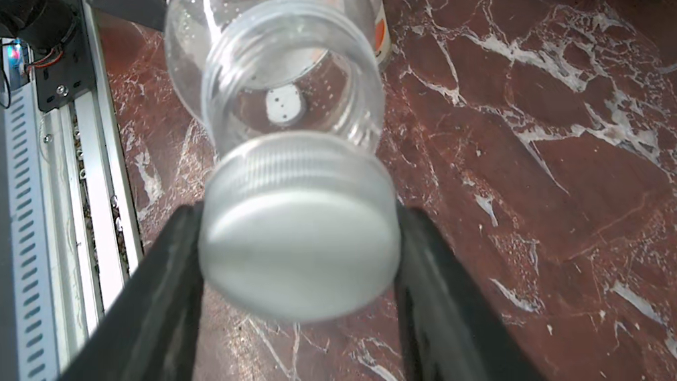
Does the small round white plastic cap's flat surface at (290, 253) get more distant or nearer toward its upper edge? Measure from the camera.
nearer
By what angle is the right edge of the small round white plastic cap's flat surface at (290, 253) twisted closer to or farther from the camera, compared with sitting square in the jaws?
2° farther
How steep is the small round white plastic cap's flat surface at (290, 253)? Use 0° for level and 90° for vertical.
48°
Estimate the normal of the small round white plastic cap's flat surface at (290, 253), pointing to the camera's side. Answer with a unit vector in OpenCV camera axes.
(0.09, 0.62, -0.78)
